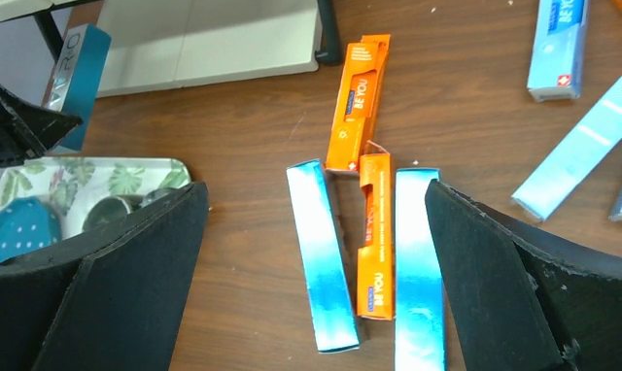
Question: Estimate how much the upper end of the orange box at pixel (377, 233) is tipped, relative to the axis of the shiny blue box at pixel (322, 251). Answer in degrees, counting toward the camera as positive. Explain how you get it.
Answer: Ends: upper (377, 153); lower (376, 319)
Axis, lower to upper (right, down, forward): [0.06, -0.97, 0.22]
Other ends: upper (305, 162); lower (341, 350)
Other axis, lower to upper: [-0.18, -0.94, 0.30]
Result: 2

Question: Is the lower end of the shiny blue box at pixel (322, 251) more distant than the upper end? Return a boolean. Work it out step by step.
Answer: Ends: lower (341, 350); upper (305, 162)
Axis, upper to lower (right, down, forward): [0.18, 0.94, -0.30]
Result: False

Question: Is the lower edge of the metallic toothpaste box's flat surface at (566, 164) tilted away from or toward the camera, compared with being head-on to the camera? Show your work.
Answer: Normal (right, down, forward): [-0.42, -0.20, -0.89]
Result: Toward.

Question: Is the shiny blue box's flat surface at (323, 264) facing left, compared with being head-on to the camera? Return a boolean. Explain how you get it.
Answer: Normal (right, down, forward): [-0.38, -0.21, -0.90]
Result: True

